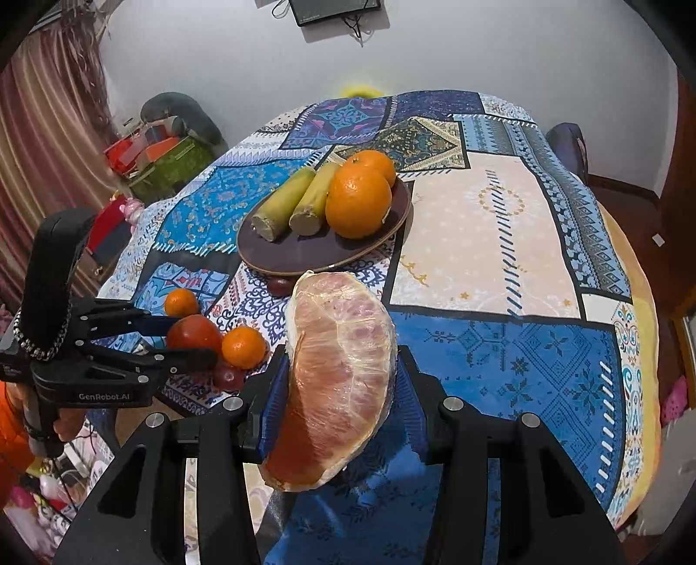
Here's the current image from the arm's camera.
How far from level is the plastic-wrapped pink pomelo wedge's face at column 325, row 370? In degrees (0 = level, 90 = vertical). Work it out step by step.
Normal (right, down, forward): (-0.08, -0.35, -0.93)
Up: (-0.22, -0.60, -0.77)
Result: 19°
